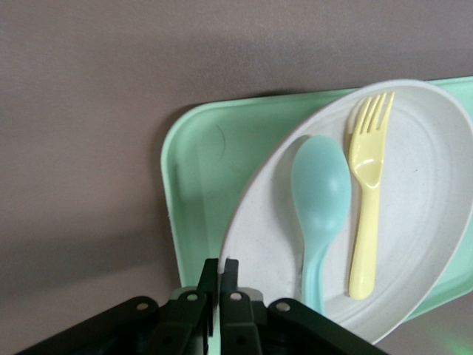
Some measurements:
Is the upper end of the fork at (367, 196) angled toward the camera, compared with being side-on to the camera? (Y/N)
Y
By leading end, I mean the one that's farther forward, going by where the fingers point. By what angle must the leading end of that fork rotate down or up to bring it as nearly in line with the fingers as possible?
Turn it 72 degrees up.
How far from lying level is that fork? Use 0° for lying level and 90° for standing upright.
1 degree.
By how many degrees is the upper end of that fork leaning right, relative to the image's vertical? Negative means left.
2
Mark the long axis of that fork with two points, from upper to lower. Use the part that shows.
(370, 94) and (364, 300)
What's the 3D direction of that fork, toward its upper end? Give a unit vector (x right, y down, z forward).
(-0.15, -0.91, -0.37)
